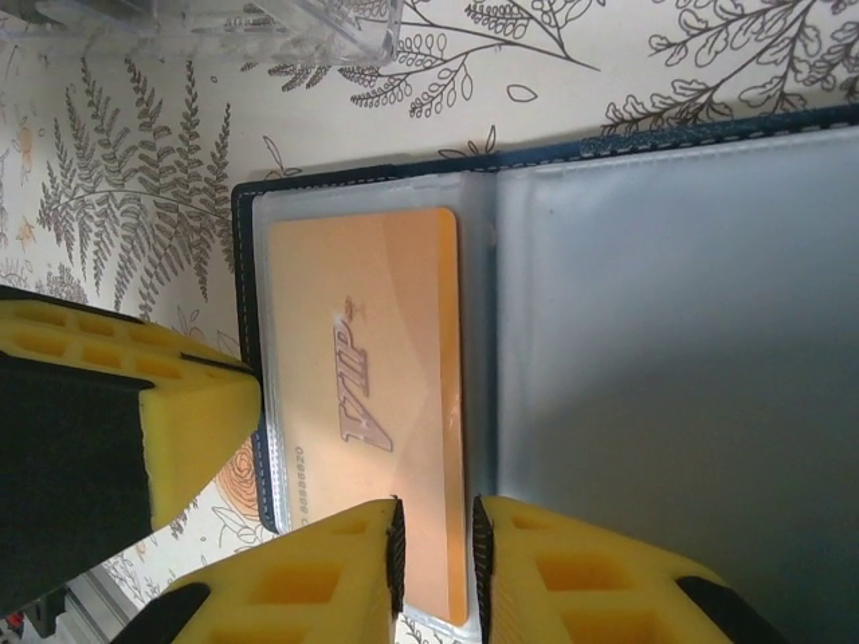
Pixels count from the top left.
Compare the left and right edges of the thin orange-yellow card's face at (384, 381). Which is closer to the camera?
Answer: Right.
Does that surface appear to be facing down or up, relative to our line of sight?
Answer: Down.
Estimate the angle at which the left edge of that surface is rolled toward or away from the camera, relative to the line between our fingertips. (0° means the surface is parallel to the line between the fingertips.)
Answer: 37 degrees away.
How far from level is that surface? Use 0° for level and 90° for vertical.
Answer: 1 degree.
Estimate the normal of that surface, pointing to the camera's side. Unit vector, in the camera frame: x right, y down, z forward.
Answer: (-0.60, 0.14, -0.79)
